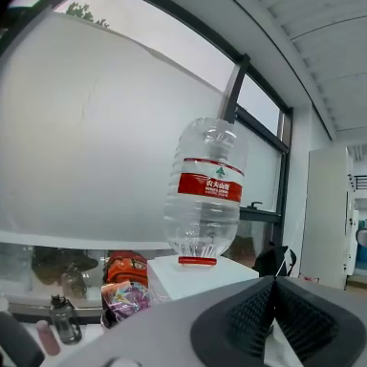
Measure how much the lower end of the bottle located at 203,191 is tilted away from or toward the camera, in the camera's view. 7° toward
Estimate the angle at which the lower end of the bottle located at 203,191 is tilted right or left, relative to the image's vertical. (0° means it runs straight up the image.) 5° left
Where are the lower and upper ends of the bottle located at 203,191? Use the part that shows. 201,264 and 213,118
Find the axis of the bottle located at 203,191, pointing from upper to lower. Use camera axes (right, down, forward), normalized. x=-0.10, y=0.99, z=-0.14
